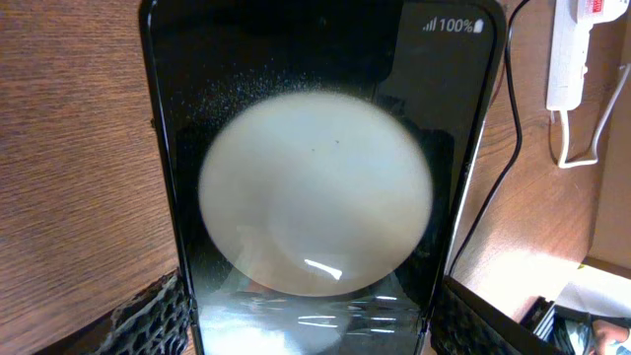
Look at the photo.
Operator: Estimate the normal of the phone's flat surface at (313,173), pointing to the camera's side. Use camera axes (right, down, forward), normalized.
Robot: [-0.02, 0.39, -0.92]
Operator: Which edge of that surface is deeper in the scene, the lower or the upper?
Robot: The lower edge
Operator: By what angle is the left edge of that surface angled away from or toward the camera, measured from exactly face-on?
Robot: 2° away from the camera
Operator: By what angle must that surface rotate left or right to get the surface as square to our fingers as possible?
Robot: Turn it 1° right
